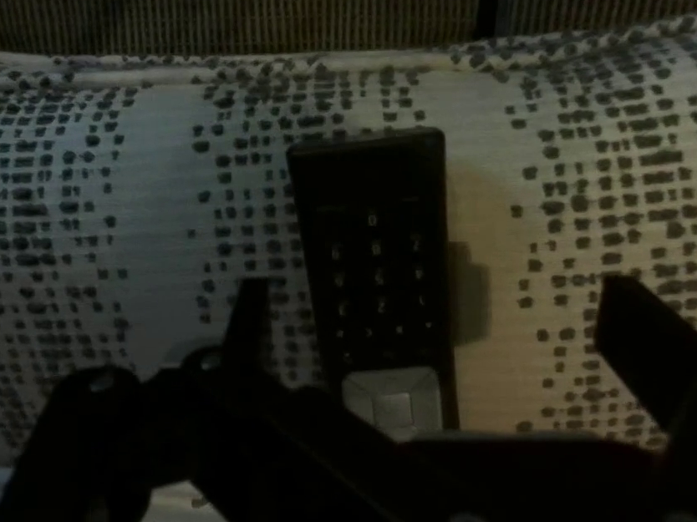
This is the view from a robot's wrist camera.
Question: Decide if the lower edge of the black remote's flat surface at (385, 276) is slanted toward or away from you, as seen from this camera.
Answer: Away.

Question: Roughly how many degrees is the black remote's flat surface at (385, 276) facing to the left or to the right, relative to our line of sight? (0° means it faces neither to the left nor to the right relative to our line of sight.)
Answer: 2 degrees left.

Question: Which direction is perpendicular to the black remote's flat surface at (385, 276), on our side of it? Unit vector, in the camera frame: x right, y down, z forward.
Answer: [-0.08, 0.36, -0.93]

